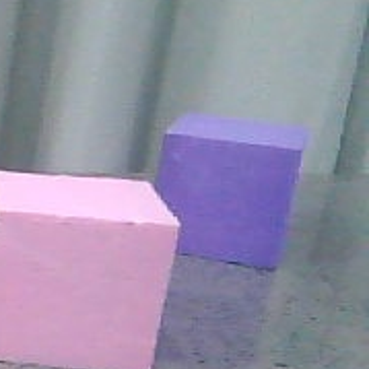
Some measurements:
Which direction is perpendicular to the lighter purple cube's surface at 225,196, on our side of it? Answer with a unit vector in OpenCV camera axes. [-0.15, 0.21, -0.97]
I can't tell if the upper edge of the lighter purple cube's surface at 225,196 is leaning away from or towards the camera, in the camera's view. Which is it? Towards the camera
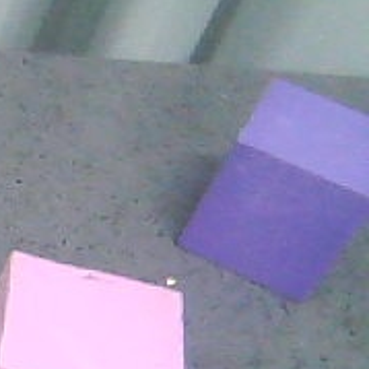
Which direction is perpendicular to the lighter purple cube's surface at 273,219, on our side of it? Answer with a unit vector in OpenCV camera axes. [-0.27, 0.47, -0.84]
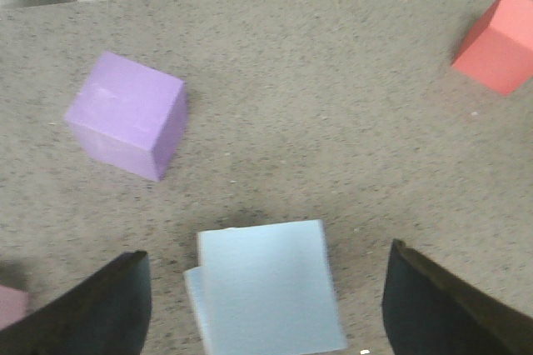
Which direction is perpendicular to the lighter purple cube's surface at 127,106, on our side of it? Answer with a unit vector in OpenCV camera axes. [0.18, -0.34, -0.92]
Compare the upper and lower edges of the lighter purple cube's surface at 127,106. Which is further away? The upper edge
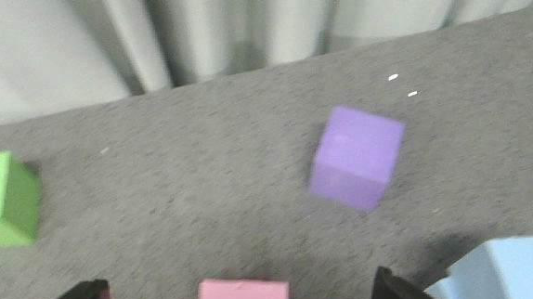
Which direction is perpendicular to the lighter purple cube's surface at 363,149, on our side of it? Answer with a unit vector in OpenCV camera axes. [0.03, -0.50, -0.86]
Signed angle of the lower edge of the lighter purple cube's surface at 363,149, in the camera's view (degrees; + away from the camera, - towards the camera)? -31
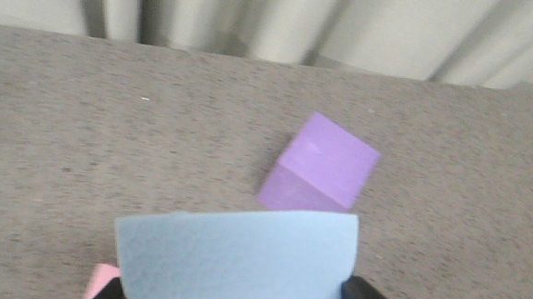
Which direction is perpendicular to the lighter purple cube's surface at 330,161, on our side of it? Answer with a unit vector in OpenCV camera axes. [0.31, -0.53, -0.79]
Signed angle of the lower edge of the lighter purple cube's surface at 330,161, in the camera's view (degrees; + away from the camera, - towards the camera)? -34
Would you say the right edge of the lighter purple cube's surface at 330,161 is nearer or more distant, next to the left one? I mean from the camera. More distant
